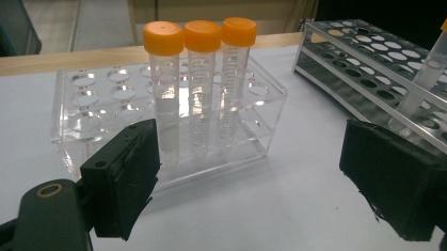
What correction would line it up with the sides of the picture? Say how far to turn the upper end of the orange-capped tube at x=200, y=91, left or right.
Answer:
turn it left by 1°
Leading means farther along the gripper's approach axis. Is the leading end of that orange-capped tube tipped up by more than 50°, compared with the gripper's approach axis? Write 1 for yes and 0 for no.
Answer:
0
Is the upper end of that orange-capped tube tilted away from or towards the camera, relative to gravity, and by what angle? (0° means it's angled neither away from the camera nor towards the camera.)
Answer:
0°
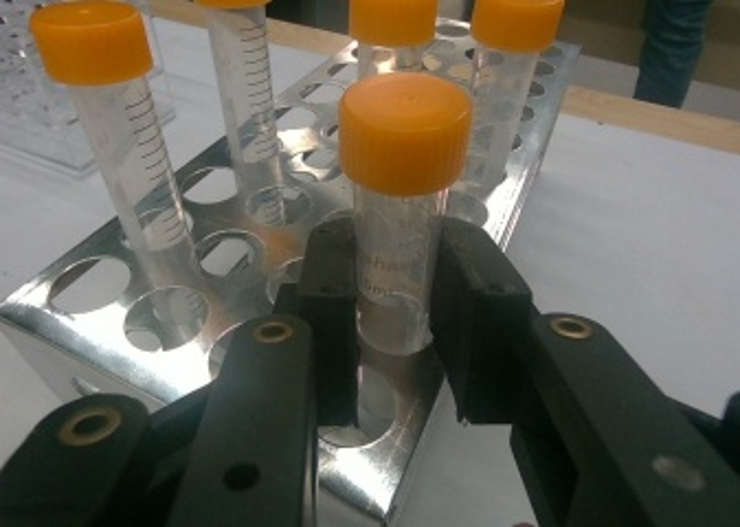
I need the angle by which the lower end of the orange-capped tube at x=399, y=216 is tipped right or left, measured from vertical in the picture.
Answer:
left by 2°
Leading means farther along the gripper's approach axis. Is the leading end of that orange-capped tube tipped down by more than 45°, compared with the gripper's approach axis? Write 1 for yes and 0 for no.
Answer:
1
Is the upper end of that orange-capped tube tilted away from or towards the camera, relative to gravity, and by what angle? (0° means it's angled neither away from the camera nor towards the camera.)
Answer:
towards by 5°
